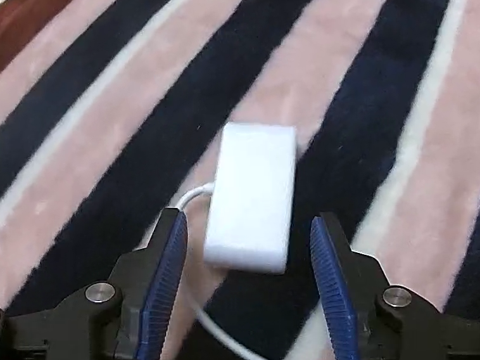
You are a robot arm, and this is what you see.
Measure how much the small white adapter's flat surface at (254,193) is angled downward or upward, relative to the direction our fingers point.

44 degrees up

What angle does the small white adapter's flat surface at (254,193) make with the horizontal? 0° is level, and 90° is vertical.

4 degrees

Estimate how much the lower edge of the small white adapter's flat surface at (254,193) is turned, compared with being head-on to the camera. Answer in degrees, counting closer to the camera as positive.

19

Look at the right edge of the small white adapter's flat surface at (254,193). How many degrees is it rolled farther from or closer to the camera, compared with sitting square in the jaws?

4 degrees closer

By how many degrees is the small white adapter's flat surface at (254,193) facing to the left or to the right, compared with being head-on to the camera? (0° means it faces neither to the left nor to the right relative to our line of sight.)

3 degrees left

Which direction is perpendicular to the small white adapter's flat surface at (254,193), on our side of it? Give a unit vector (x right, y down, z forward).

(-0.08, -0.35, -0.93)

